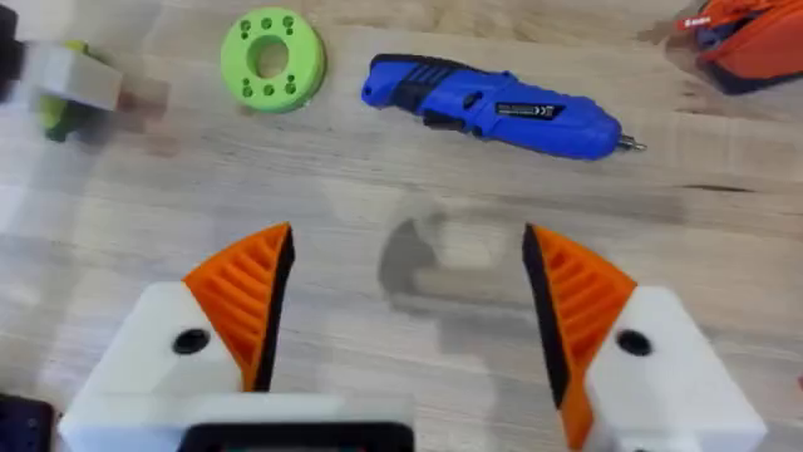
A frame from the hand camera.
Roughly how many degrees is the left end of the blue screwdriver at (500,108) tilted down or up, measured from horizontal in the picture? up by 16°
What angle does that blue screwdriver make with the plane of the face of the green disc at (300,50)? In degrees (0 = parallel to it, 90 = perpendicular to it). 1°
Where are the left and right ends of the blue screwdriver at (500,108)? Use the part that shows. (366,70) and (645,149)
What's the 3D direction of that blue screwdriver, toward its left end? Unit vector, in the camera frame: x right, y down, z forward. [-0.94, -0.31, 0.14]
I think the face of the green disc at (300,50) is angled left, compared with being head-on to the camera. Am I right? yes
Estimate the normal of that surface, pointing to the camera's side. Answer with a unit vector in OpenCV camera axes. [-0.14, 0.00, -0.99]
